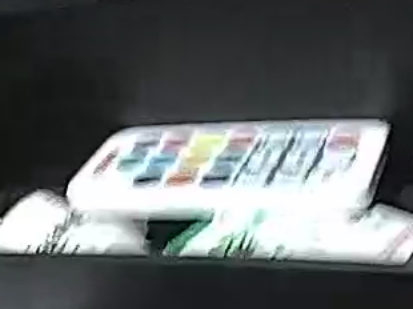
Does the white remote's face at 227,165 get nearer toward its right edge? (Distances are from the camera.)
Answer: Yes.
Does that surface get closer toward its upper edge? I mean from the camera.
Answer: No.
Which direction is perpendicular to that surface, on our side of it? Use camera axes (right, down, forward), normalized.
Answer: [-0.21, -0.85, -0.48]
